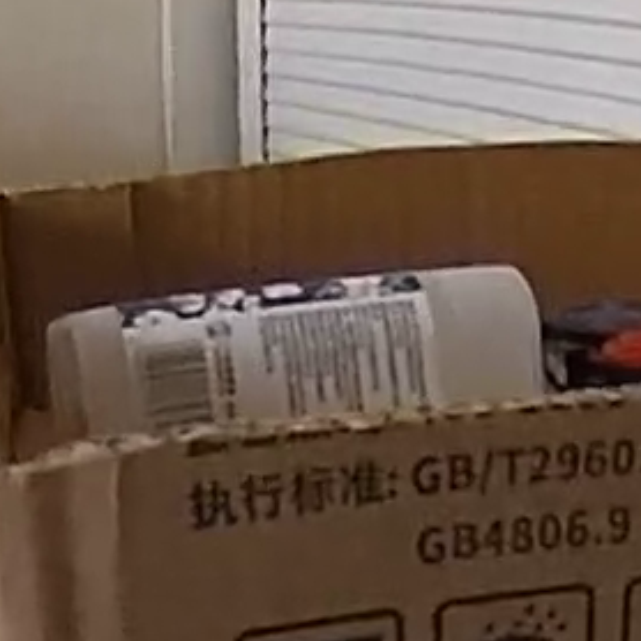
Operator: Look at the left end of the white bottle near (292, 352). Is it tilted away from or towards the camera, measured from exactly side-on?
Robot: Towards the camera
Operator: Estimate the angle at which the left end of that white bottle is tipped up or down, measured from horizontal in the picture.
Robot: 7 deg down
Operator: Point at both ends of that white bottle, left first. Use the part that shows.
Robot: (45, 388) and (541, 329)
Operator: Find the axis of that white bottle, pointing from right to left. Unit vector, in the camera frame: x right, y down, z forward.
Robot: (-0.97, 0.10, -0.24)
